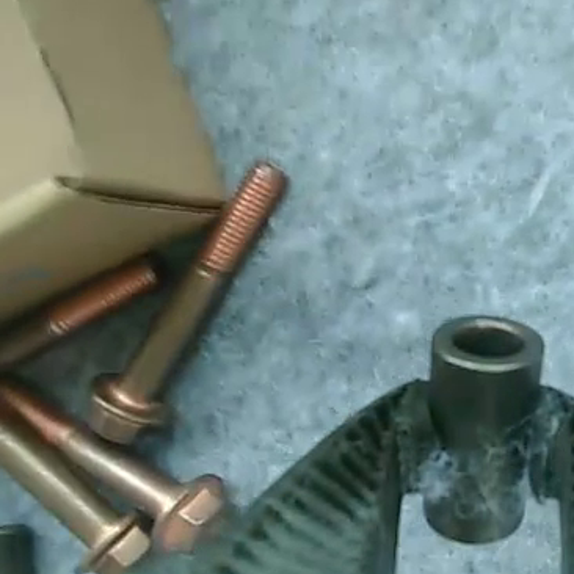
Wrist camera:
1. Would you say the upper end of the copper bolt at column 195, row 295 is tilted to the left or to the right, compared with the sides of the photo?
right
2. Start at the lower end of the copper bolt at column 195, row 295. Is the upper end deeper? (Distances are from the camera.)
nope
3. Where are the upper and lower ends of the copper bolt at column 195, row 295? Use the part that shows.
column 275, row 166 and column 107, row 439
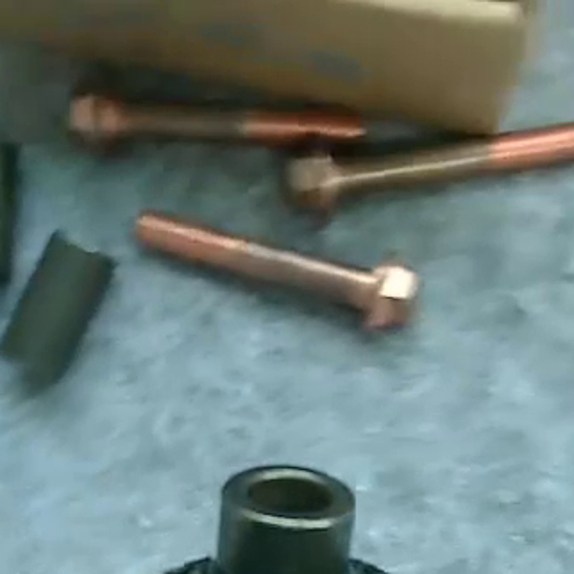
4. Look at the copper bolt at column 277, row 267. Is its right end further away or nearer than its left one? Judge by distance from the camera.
nearer
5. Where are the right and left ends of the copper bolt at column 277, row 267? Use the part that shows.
column 414, row 306 and column 135, row 225
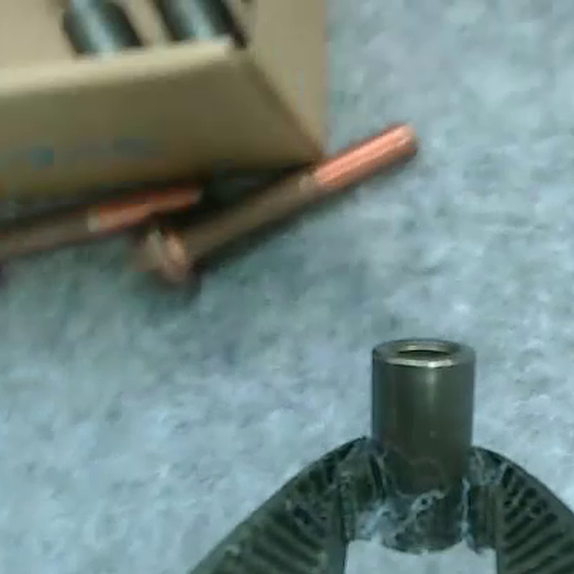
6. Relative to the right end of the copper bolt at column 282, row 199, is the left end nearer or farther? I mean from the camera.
farther
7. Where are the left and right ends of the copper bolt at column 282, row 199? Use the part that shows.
column 139, row 269 and column 415, row 134
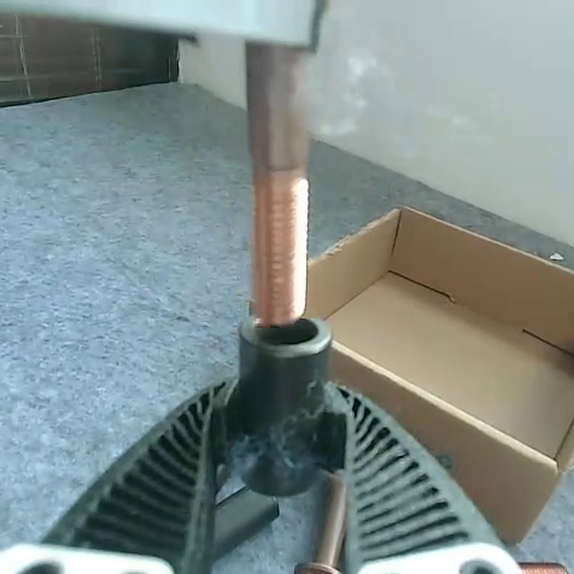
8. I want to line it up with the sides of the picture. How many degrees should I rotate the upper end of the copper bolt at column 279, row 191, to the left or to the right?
0°
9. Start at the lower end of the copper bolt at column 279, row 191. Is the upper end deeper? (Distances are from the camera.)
nope
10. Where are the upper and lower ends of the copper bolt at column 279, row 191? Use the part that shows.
column 279, row 44 and column 279, row 324
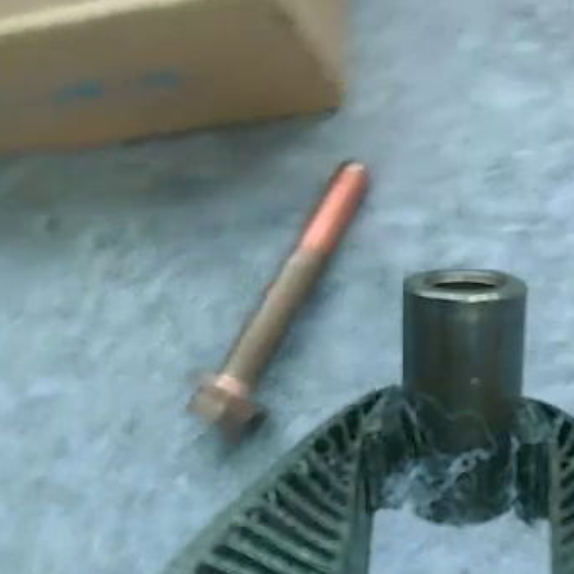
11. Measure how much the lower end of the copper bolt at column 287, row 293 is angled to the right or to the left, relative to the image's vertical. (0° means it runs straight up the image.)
30° left
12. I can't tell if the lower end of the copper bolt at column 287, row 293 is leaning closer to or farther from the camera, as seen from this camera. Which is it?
closer
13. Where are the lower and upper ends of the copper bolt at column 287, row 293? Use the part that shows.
column 205, row 431 and column 362, row 163
